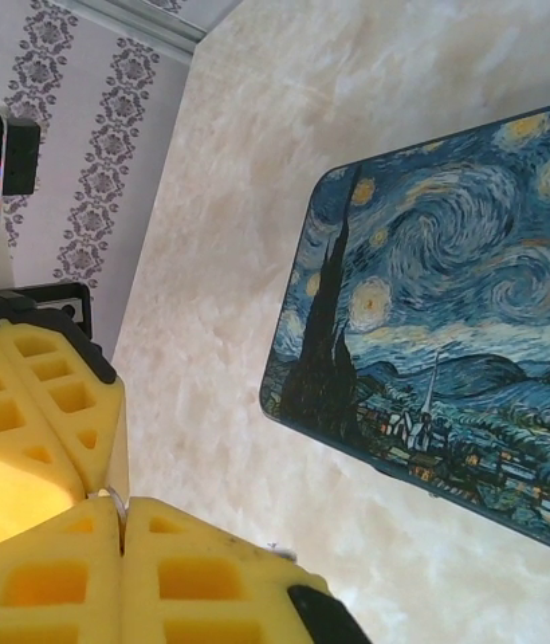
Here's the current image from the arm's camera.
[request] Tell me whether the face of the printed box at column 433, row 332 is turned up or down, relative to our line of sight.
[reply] up
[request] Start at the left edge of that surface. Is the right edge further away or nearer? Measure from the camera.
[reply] nearer
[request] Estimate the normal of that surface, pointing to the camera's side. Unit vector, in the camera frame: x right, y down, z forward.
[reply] x=-0.80, y=-0.25, z=-0.55
